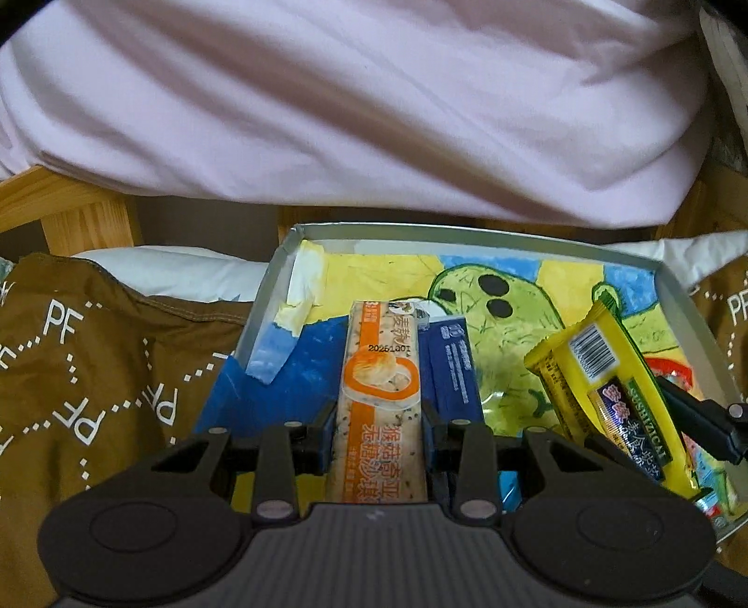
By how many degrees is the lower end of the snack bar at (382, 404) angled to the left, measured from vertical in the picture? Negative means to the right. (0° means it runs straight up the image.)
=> 4
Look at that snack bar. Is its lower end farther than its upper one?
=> No
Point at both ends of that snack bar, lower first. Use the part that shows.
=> (376, 505) and (389, 302)
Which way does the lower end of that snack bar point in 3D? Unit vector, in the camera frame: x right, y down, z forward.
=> [-0.07, 0.64, -0.76]
